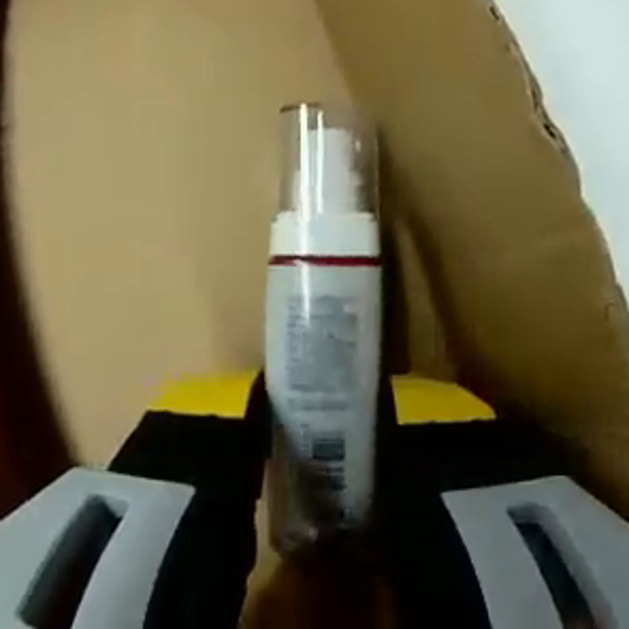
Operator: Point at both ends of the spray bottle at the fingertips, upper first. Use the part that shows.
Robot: (328, 105) and (320, 553)
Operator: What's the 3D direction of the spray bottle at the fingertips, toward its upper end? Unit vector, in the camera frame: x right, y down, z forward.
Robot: (0.02, -1.00, 0.06)
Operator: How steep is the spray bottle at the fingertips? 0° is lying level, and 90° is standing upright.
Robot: 7 degrees
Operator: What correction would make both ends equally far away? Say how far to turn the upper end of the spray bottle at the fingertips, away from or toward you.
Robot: turn it 2 degrees toward me
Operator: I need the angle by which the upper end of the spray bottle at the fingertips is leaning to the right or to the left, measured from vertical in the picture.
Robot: 1 degree right
